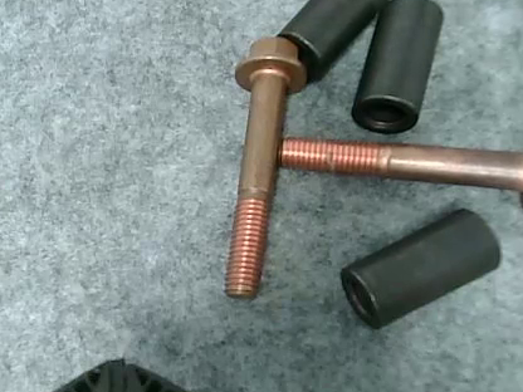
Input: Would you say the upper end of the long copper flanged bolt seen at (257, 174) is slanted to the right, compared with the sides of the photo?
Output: Yes
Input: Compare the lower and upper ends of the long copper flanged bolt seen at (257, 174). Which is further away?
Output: Upper
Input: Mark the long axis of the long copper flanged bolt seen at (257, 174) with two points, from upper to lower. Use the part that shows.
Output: (277, 38) and (240, 298)
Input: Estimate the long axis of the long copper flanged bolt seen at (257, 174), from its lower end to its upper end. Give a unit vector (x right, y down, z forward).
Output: (0.12, -0.94, 0.31)
